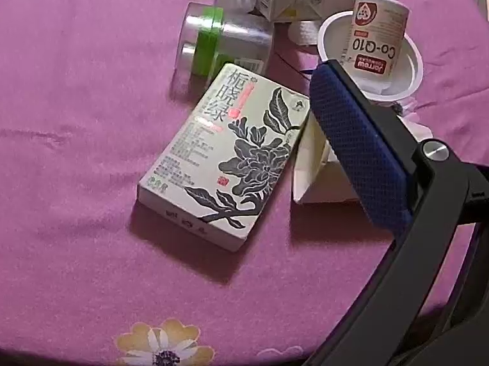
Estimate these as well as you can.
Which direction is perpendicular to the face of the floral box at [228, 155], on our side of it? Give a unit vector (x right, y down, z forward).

[0.23, -0.38, -0.90]

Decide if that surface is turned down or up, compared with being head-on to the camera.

Up.

